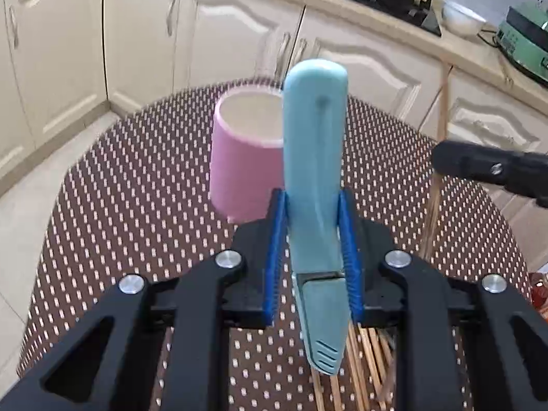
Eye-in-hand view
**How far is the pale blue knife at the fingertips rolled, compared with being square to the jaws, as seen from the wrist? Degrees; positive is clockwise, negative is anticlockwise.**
-4

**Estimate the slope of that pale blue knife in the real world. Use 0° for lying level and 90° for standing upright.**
61°

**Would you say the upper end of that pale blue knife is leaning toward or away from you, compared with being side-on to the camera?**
Toward me

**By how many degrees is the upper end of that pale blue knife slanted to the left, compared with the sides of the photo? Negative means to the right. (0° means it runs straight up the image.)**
4

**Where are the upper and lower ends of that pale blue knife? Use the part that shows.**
(305, 60) and (325, 374)

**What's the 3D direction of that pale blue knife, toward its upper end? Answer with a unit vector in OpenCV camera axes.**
(-0.10, -0.87, -0.48)

